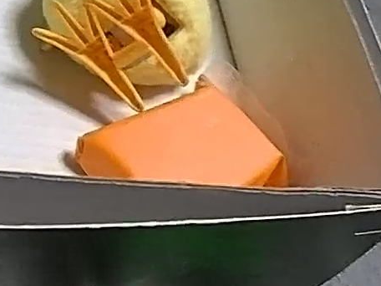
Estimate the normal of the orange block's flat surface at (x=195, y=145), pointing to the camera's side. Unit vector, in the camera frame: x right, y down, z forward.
x=0.31, y=-0.62, z=-0.72

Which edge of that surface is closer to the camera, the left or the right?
the left edge

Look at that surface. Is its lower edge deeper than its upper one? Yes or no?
no

